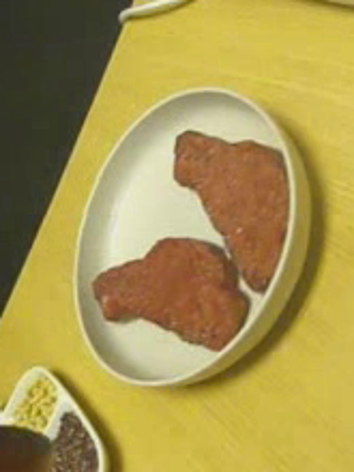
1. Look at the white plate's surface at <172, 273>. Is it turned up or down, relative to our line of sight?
up
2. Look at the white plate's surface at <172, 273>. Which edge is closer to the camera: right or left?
the right edge
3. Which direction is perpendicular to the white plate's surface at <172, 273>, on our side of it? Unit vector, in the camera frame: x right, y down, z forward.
x=-0.71, y=-0.26, z=-0.66
